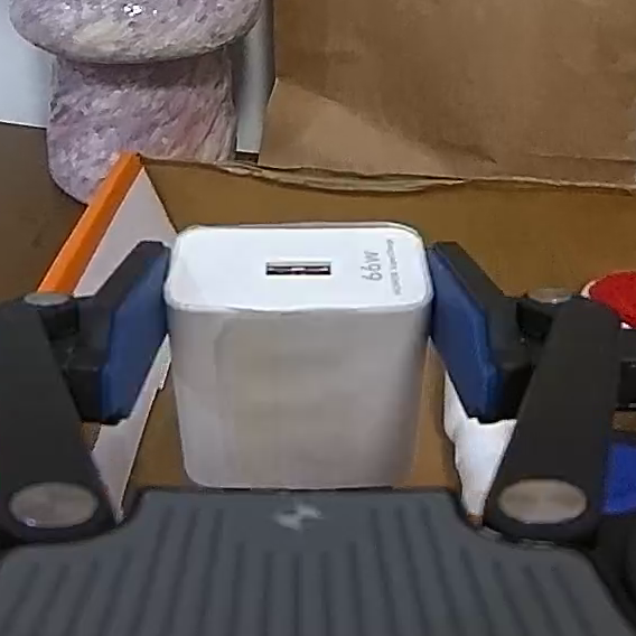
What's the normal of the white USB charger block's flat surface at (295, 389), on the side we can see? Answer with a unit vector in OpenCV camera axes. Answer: (0.06, 0.57, -0.82)
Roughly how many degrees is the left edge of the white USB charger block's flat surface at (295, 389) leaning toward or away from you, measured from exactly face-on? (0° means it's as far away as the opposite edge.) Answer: 2° toward me
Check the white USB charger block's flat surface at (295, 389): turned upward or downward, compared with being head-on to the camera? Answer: downward
